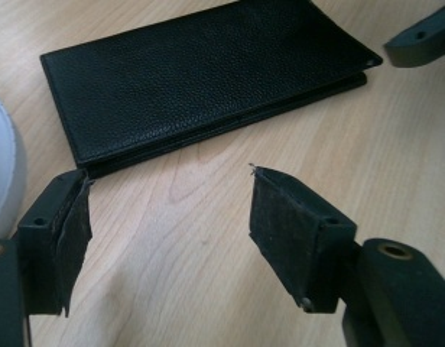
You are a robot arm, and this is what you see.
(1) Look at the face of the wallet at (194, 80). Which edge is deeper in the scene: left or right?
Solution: Right.
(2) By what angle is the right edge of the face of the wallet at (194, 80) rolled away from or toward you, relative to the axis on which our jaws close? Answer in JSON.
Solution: {"direction": "toward", "degrees": 1}
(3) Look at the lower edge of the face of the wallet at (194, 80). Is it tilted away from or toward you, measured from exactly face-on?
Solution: Toward.
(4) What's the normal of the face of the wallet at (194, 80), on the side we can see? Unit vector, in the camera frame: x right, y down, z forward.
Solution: [0.21, -0.49, -0.85]
